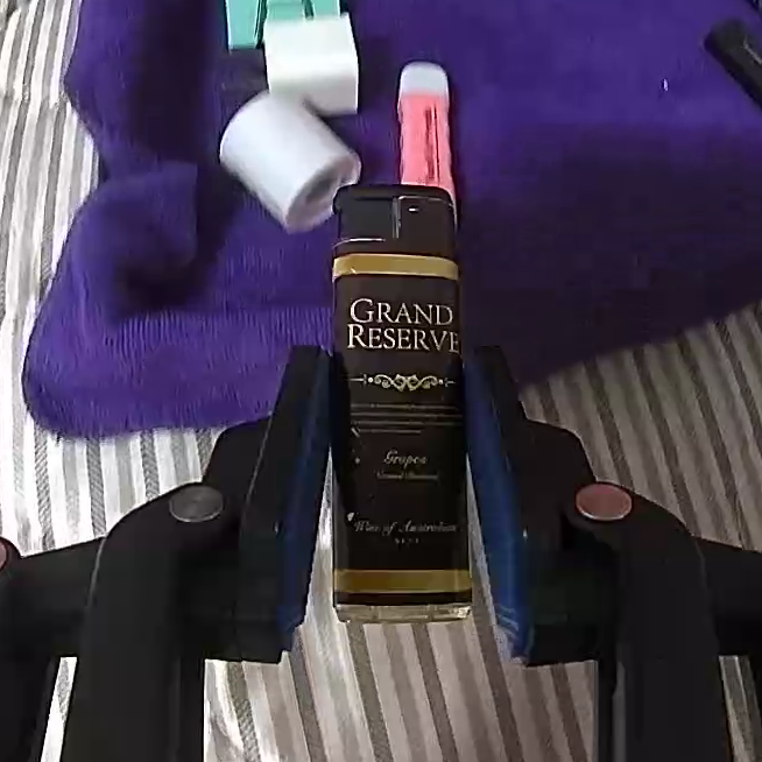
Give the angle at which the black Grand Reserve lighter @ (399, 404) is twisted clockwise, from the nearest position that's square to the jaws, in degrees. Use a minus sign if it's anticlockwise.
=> -2
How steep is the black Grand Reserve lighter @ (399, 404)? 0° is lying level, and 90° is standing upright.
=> 6 degrees
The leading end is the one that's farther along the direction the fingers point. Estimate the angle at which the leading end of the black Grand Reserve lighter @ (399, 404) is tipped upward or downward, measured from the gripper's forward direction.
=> upward by 47 degrees
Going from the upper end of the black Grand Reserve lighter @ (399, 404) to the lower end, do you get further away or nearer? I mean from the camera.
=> nearer
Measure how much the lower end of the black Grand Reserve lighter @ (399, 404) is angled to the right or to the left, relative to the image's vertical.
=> to the right by 2 degrees
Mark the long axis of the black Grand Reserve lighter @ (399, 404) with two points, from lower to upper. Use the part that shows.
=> (405, 621) and (393, 186)
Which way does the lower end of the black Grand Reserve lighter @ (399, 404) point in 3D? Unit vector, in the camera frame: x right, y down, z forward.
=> (0.02, 0.98, -0.21)
